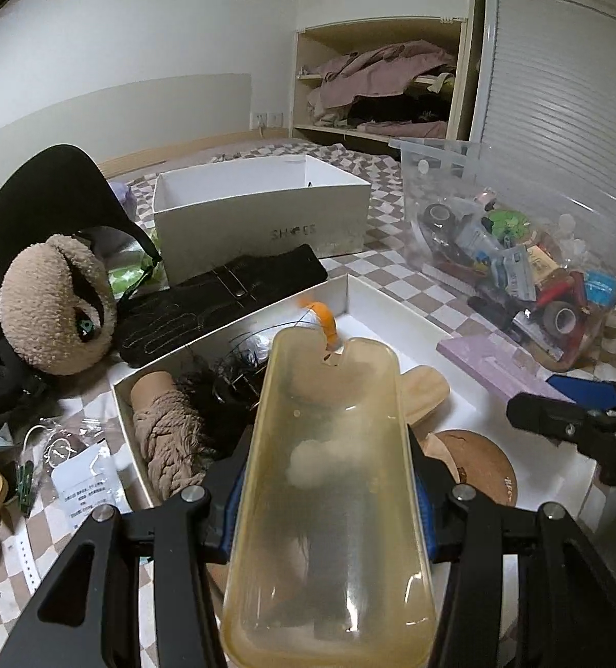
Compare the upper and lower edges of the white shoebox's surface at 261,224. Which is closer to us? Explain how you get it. Normal (right, down, forward): [0.40, 0.60, -0.69]
Result: upper
